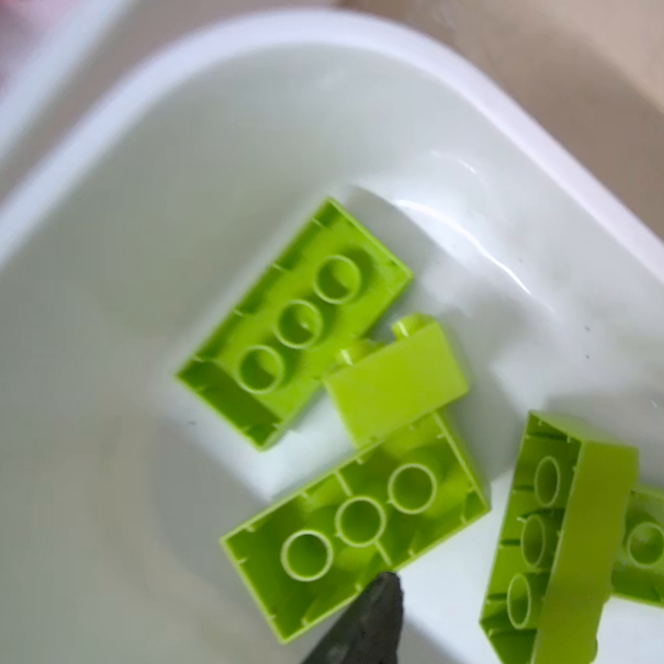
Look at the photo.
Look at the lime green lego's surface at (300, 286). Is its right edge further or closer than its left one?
Closer

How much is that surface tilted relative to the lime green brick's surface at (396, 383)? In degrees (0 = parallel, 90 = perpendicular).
1°

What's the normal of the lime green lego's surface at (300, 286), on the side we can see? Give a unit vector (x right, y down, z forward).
(-0.29, 0.02, -0.96)

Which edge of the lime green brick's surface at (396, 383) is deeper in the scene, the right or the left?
Left

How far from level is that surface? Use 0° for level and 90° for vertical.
2°

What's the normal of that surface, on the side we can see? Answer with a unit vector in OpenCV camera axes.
(-0.28, 0.03, -0.96)

